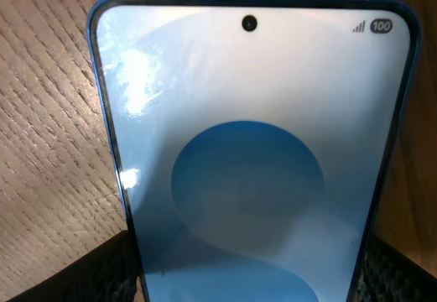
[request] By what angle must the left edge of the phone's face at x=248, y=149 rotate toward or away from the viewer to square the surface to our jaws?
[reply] turn it toward the viewer by 1 deg
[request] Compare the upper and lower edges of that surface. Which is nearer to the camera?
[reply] the upper edge
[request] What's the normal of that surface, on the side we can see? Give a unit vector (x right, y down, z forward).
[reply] (-0.13, 0.38, -0.92)
